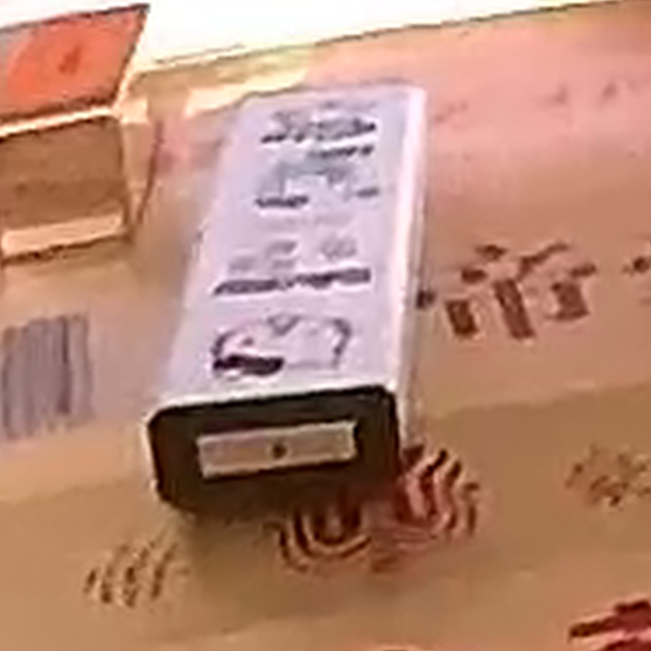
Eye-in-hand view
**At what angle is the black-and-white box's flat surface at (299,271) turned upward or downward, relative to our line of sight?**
62 degrees upward

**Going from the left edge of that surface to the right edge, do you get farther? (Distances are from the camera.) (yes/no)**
No

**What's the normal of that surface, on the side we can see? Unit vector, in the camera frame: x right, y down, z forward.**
[-0.12, -0.87, -0.48]

